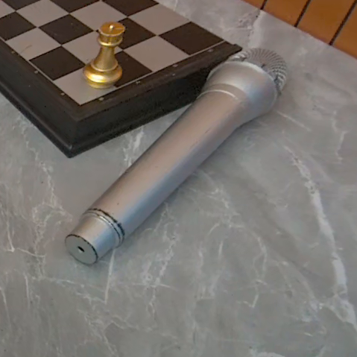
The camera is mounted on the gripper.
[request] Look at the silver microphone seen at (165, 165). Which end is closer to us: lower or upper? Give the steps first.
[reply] Ends: upper (274, 51); lower (76, 258)
Axis, lower to upper (right, down, forward): x=0.48, y=-0.58, z=0.66
Result: the lower end
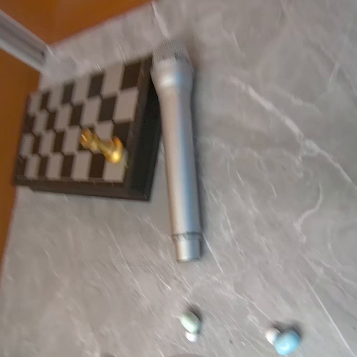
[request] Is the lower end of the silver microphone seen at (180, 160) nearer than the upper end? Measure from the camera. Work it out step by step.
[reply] Ends: lower (189, 261); upper (169, 40)
Axis, upper to lower (right, down, forward): x=0.09, y=0.94, z=-0.33
Result: yes
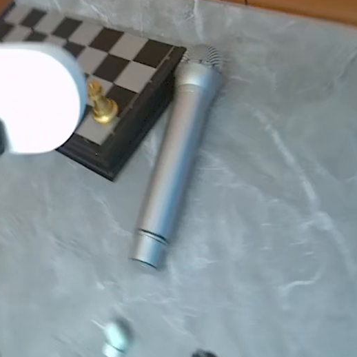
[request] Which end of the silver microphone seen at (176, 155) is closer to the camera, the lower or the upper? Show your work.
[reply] Ends: lower (144, 263); upper (209, 46)
Axis, upper to lower (right, down, forward): x=-0.27, y=0.85, z=-0.44
Result: the lower end
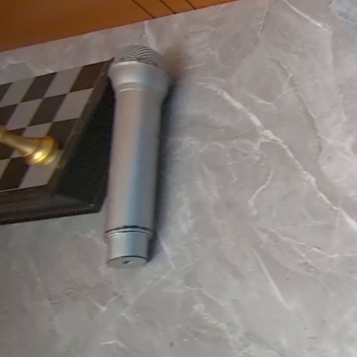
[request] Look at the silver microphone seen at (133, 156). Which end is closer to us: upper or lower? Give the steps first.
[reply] Ends: upper (141, 45); lower (126, 267)
Axis, lower to upper (right, down, forward): x=0.02, y=-0.86, z=0.51
Result: the lower end
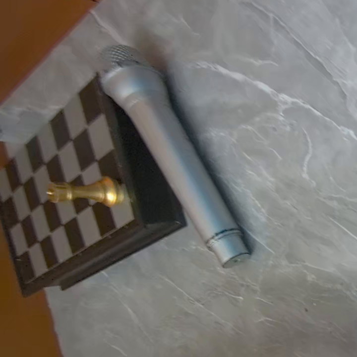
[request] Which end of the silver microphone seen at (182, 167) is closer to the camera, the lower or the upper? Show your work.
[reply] Ends: lower (238, 263); upper (111, 45)
Axis, upper to lower (right, down, forward): x=0.35, y=0.79, z=-0.50
Result: the lower end
